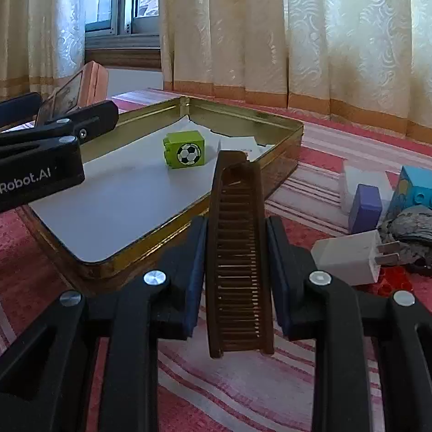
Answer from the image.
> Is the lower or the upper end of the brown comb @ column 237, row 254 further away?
upper
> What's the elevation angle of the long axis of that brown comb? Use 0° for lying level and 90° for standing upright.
19°
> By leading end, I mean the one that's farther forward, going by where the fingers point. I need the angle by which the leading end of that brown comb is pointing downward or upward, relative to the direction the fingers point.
29° up
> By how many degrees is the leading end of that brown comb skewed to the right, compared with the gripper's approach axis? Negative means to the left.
-1
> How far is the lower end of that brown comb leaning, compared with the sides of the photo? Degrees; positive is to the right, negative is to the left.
1
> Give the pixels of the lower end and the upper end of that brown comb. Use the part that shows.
column 238, row 357 and column 235, row 150
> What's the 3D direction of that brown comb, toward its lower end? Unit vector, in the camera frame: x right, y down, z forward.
(-0.03, 0.83, -0.55)
